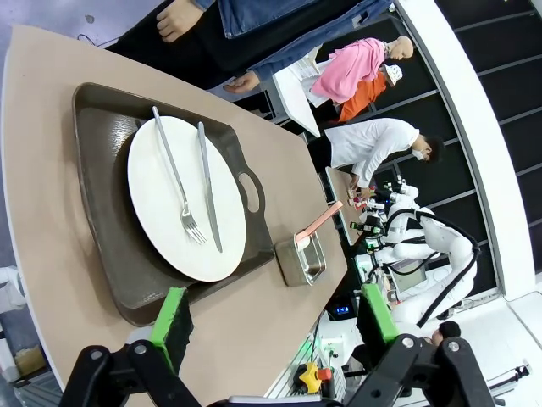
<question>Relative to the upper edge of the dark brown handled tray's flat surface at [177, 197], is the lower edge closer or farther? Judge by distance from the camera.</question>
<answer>closer</answer>
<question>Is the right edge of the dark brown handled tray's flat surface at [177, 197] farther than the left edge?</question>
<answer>yes</answer>
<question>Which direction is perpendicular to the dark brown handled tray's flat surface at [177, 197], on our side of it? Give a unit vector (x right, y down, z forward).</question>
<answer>(0.83, -0.29, -0.47)</answer>
